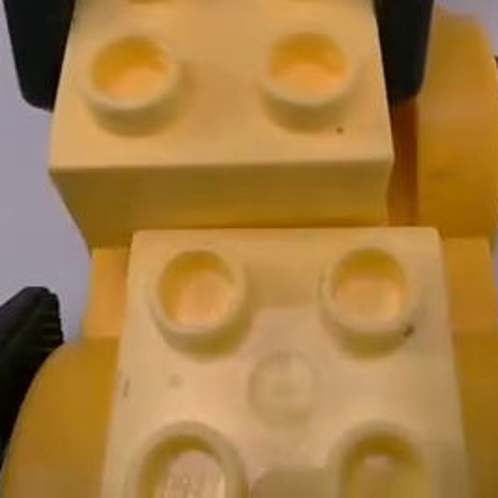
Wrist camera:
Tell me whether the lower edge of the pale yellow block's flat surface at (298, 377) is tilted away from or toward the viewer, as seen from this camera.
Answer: Toward
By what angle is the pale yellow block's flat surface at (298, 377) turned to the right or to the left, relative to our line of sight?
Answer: Left by 1°
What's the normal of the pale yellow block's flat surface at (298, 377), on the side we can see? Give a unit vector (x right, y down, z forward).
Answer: (-0.08, -0.33, -0.94)
